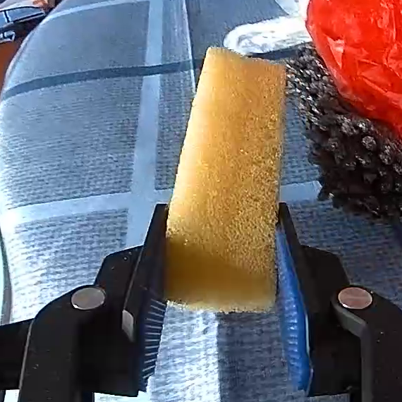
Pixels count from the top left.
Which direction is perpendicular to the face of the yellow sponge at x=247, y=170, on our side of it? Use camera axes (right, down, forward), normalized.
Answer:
x=0.12, y=-0.49, z=-0.86
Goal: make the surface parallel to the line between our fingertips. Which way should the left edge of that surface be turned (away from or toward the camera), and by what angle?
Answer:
turn it 8° away from the camera
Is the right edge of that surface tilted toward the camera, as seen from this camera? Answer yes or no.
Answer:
no
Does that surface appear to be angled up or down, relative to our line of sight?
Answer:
up
